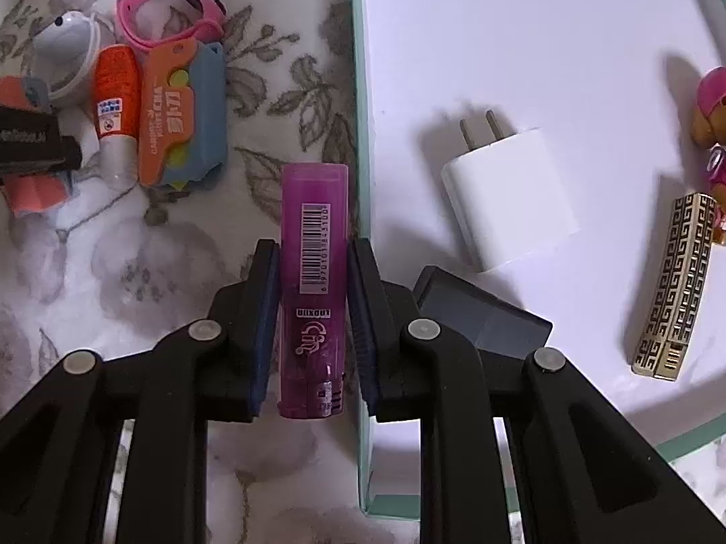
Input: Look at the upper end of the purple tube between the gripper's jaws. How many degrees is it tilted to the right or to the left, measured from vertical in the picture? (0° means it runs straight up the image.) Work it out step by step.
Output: Ends: upper (316,163); lower (309,418)
Result: 2° right
